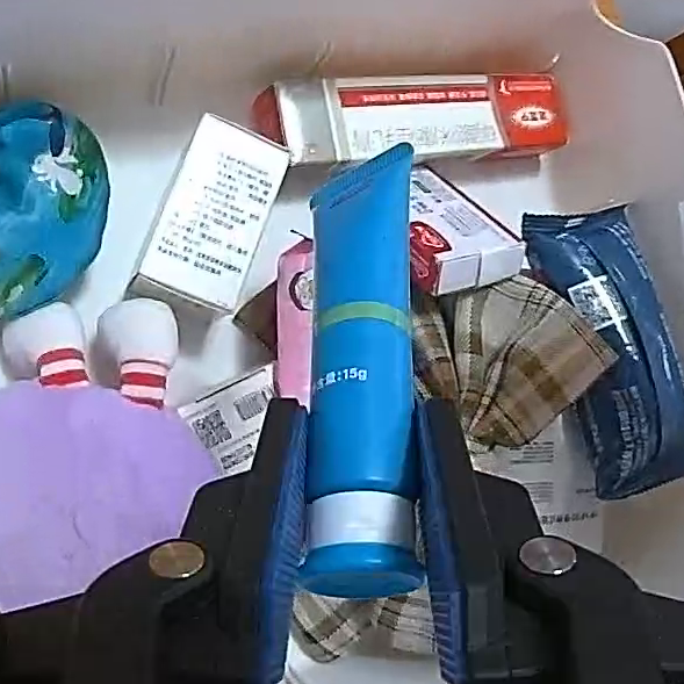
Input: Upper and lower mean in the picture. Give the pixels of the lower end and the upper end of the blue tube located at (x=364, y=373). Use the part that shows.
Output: (x=360, y=599) and (x=367, y=145)
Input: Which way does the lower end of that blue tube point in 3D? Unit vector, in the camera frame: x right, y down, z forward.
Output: x=-0.03, y=0.85, z=-0.53
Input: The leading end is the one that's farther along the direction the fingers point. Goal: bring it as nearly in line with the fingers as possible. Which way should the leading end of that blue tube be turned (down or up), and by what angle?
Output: Turn it down by 35 degrees
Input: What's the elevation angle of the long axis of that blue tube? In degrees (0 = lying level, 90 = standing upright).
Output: 24 degrees
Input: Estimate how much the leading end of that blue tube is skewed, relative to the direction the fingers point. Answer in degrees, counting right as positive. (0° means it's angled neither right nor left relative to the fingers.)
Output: 2
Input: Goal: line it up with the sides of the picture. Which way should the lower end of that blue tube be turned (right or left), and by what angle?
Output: Turn it right by 1 degree
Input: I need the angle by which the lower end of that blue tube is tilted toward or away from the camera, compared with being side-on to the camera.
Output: Toward by 33 degrees
